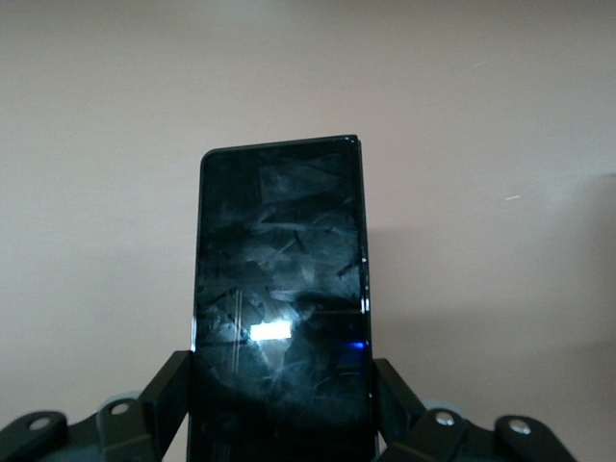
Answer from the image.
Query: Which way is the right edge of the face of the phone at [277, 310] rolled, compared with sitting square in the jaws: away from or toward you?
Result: Toward
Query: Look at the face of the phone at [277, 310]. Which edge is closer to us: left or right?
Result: Right
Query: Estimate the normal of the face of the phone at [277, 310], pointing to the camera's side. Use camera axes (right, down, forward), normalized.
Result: [-0.16, -0.25, -0.96]
